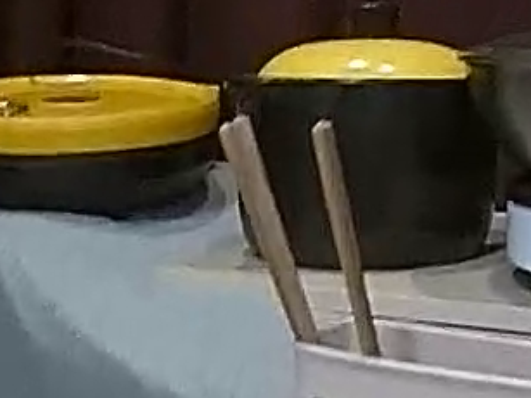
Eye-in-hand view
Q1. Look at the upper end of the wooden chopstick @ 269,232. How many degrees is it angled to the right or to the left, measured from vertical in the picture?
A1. Left by 19°

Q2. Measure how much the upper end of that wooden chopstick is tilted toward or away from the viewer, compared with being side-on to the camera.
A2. Toward by 13°

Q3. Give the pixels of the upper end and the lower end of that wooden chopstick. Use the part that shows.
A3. 231,117 and 310,346

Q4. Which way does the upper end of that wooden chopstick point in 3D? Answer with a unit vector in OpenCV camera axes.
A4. x=-0.33, y=-0.93, z=-0.19

